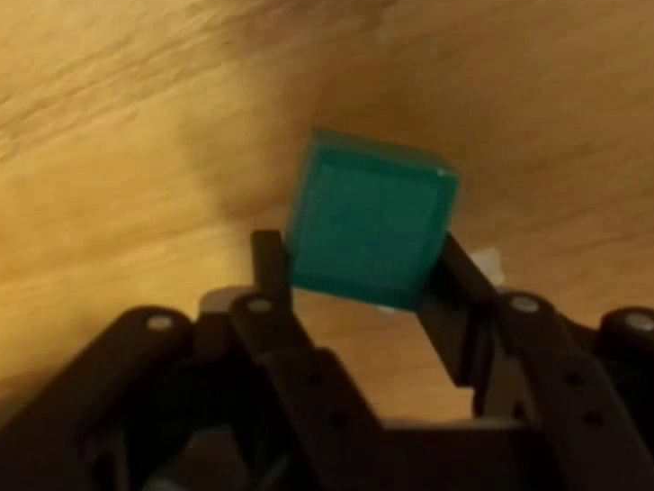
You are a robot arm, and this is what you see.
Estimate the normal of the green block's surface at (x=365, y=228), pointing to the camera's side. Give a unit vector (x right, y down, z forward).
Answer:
[0.05, 0.31, -0.95]
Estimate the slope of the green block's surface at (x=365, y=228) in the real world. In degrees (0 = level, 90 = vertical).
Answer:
9 degrees
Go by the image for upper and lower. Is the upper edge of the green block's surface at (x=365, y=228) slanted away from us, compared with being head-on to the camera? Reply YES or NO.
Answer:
NO
